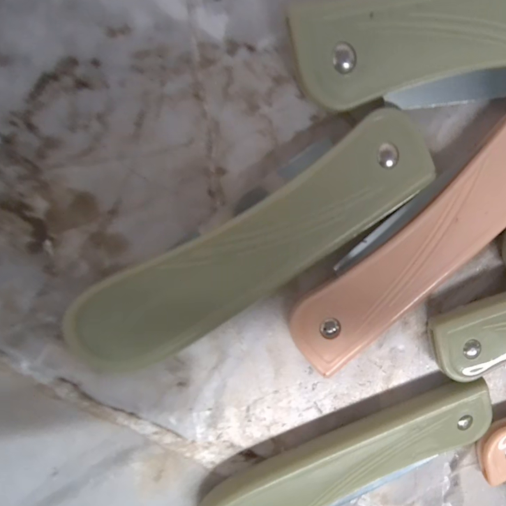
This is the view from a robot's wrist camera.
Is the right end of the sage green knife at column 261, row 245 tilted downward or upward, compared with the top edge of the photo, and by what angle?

32 deg upward

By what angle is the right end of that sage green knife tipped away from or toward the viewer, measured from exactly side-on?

1 deg toward the viewer

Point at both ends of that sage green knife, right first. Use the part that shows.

column 425, row 144 and column 78, row 358

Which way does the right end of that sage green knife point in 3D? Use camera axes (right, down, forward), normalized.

x=0.85, y=-0.52, z=-0.04

